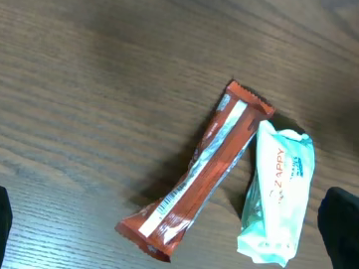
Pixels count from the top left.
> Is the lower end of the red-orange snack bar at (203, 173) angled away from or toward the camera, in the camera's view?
Toward.
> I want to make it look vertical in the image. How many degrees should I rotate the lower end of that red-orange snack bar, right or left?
Turn it 35 deg right.
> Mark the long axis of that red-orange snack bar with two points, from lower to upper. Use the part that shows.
(145, 255) and (257, 96)
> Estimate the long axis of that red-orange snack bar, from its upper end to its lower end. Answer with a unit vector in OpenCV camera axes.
(-0.59, 0.76, -0.28)
